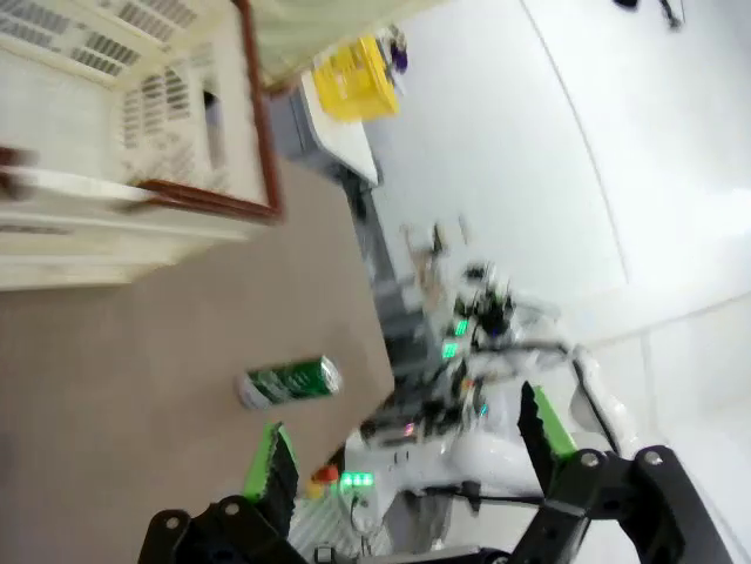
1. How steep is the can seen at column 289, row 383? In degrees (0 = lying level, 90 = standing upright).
87 deg
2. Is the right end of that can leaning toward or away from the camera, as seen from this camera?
Toward the camera
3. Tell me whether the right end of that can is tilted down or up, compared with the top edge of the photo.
Up
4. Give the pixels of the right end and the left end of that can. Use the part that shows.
column 340, row 372 and column 238, row 394
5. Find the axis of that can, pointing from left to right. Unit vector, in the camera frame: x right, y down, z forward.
[0.92, -0.28, -0.28]
